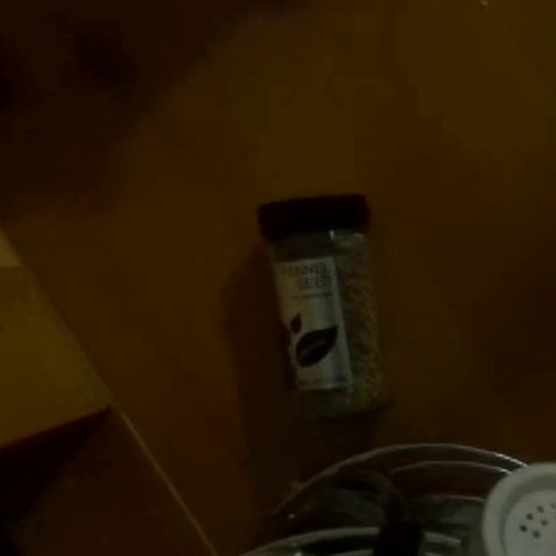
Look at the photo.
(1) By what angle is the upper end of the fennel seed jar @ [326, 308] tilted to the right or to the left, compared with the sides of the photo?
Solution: To the left by 9°.
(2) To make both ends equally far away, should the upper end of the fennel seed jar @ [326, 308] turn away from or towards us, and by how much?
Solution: Turn it towards us by 1°.
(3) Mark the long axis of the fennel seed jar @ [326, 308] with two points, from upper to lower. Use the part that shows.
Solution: [308, 197] and [343, 415]
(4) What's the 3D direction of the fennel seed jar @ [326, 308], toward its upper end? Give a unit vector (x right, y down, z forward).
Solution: x=-0.14, y=-0.99, z=0.05
